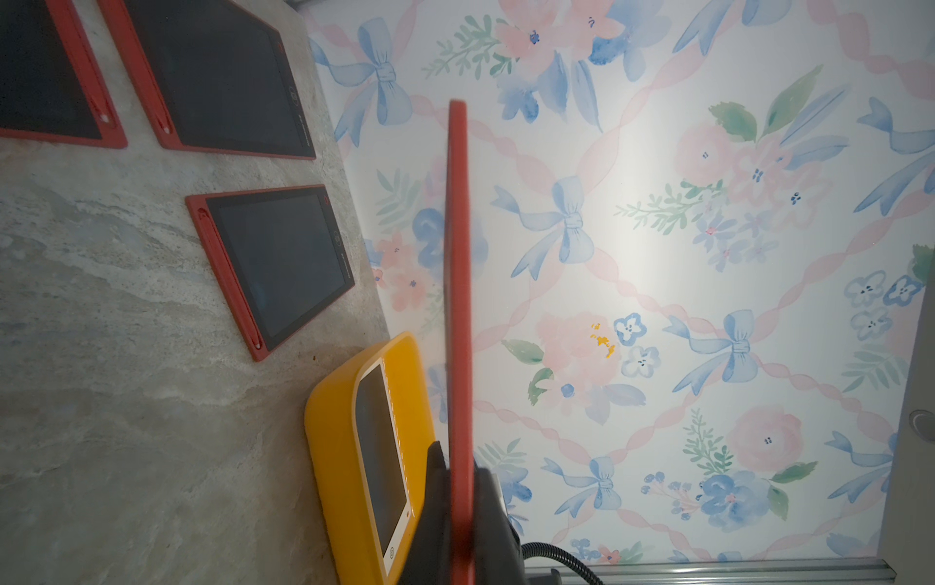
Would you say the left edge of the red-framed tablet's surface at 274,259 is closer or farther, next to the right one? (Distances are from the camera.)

Closer

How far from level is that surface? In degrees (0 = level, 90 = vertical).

1°

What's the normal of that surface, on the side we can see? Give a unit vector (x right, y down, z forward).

(0.98, -0.15, -0.13)

